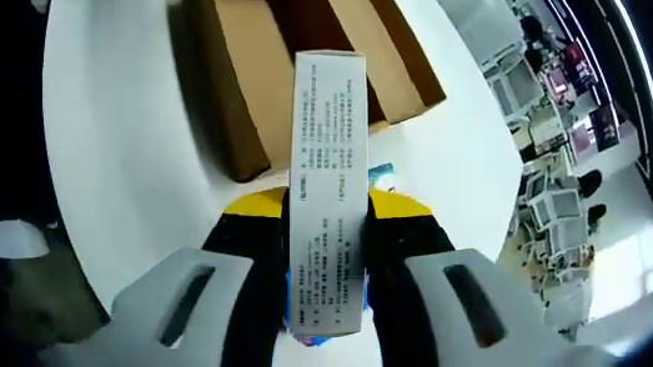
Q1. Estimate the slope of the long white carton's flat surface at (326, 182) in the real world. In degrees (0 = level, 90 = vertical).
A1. 33°

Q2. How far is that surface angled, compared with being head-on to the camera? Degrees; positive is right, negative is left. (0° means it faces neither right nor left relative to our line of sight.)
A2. 5

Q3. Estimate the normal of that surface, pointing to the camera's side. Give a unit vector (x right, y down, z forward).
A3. (0.08, 0.07, -0.99)

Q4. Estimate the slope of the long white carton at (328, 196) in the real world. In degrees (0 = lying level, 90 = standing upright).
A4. 13°

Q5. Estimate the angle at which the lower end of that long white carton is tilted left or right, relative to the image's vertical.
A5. 1° left

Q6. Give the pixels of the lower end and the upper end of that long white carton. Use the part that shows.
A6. (323, 336) and (329, 51)

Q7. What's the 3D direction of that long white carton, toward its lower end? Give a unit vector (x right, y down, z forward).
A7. (-0.02, 1.00, 0.07)

